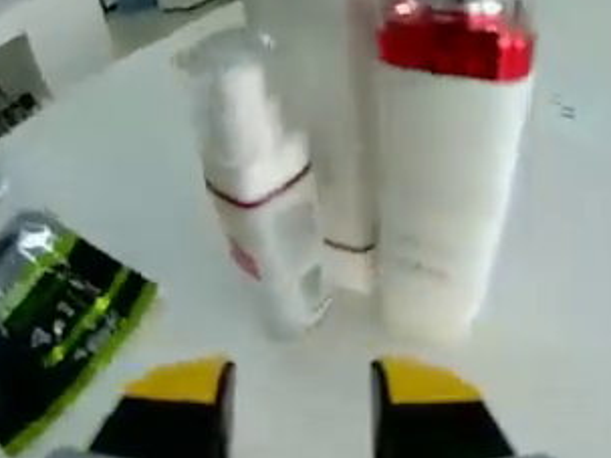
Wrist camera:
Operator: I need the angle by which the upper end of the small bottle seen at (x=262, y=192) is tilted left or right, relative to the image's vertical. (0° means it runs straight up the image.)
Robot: 16 degrees left
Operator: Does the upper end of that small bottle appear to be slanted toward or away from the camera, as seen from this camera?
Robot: toward
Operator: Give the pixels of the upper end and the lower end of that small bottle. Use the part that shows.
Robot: (x=223, y=52) and (x=304, y=332)
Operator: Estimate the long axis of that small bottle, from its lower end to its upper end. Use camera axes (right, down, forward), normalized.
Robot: [-0.18, -0.76, -0.62]
